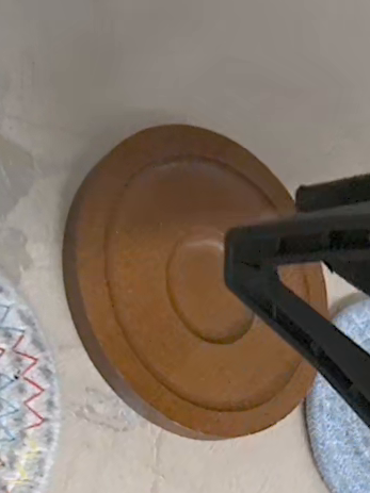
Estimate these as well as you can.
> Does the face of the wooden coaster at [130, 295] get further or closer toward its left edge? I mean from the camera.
closer
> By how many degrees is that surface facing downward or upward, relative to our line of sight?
16° up
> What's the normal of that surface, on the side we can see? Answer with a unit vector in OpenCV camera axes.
(0.53, -0.28, -0.80)
